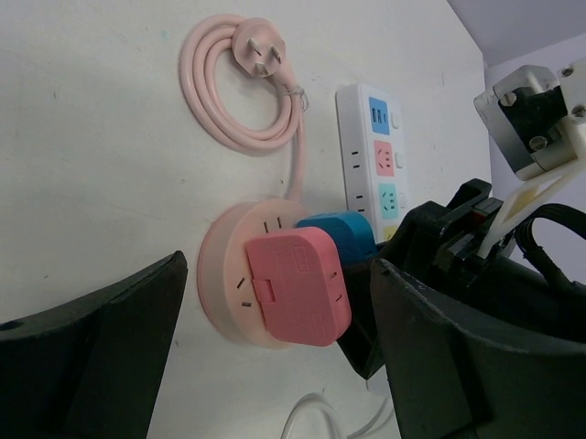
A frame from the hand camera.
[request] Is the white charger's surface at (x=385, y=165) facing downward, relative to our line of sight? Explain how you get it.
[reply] Normal (right, down, forward): x=0.71, y=-0.08, z=-0.70
Result: No.
